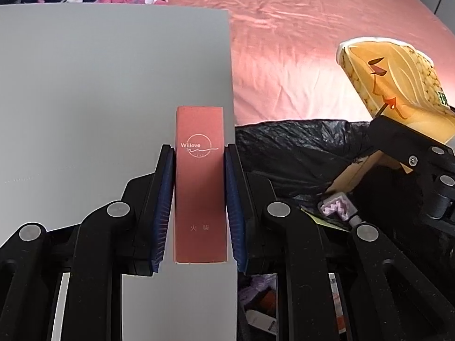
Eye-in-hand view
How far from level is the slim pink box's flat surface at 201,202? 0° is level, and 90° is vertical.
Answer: 22°
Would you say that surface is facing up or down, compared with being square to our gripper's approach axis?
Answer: up
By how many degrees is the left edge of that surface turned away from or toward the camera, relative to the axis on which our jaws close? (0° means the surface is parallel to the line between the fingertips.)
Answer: toward by 3°
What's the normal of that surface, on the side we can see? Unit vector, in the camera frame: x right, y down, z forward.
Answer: [0.16, -0.15, -0.98]
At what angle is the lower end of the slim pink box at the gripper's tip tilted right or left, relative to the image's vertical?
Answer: 0°
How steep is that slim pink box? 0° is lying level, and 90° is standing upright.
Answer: 22°
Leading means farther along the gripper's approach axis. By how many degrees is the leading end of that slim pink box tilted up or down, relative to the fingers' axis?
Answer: up by 50°
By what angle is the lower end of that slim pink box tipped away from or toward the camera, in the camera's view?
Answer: toward by 6°
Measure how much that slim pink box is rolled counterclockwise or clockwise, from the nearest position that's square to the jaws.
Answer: clockwise by 1°
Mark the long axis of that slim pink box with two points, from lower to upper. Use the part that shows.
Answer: 200,264 and 201,106
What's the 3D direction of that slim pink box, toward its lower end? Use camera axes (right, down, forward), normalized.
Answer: [0.02, 0.99, -0.15]
